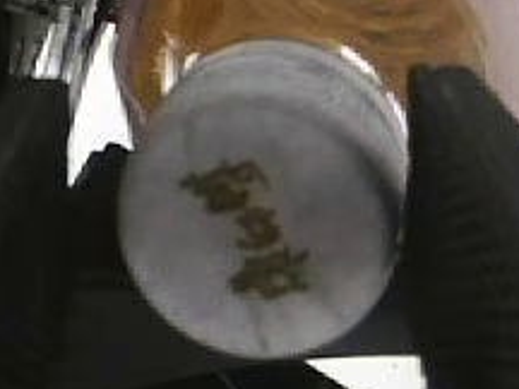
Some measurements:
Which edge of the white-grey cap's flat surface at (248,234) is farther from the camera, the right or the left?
left
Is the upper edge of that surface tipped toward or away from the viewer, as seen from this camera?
toward
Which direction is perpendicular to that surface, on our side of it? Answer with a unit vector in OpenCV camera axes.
[-0.17, 0.34, -0.92]
